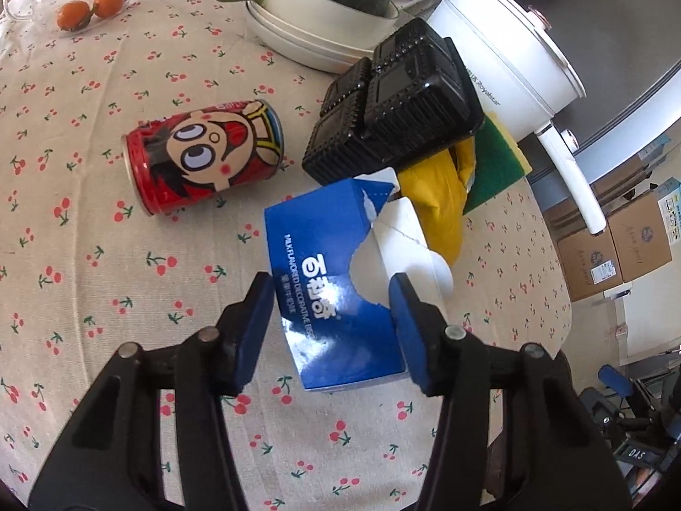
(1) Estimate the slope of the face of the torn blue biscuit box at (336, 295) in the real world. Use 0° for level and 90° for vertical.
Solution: 43°.
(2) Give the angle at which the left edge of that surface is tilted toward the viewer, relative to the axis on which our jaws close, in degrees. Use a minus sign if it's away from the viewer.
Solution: -19
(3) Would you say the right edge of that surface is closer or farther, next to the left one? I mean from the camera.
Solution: Closer.
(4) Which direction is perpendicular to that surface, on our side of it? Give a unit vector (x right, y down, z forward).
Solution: x=-0.28, y=-0.13, z=-0.95
